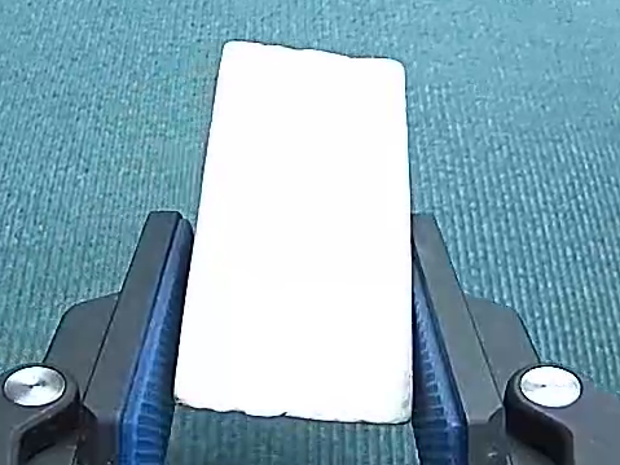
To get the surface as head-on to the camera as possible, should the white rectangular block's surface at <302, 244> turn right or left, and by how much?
turn it left by 6 degrees

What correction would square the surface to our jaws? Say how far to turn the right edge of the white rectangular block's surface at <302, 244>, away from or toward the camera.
turn it toward the camera by 4 degrees

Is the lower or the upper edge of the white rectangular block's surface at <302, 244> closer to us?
lower

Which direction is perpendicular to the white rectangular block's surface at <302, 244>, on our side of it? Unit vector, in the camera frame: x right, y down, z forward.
[0.10, -0.45, -0.89]

